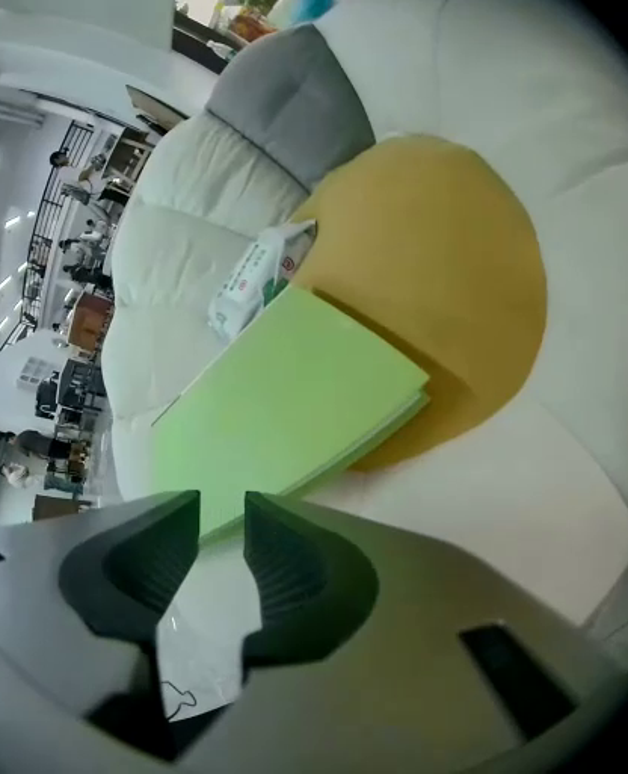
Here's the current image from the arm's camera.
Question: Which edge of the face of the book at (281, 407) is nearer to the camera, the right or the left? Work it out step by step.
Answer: Normal (right, down, forward): x=-0.43, y=-0.40, z=-0.81
Result: Right

